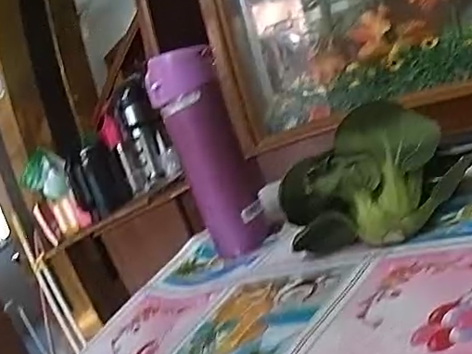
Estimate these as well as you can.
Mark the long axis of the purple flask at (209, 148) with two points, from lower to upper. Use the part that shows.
(252, 250) and (173, 46)

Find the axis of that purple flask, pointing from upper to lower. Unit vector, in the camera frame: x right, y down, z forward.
x=0.43, y=0.90, z=0.12

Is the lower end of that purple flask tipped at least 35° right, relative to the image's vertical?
Nope

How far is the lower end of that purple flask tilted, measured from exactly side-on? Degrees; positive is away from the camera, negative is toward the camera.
3

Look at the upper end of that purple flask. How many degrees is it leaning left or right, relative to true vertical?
Left by 1°

